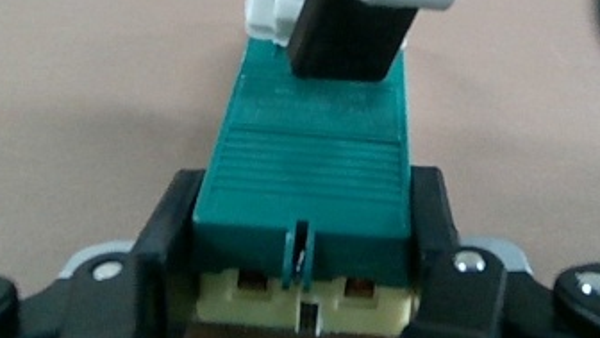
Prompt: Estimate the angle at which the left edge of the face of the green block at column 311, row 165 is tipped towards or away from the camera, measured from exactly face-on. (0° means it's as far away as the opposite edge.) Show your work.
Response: Normal (right, down, forward): (0.04, -0.72, -0.69)
Result: Towards the camera by 4°

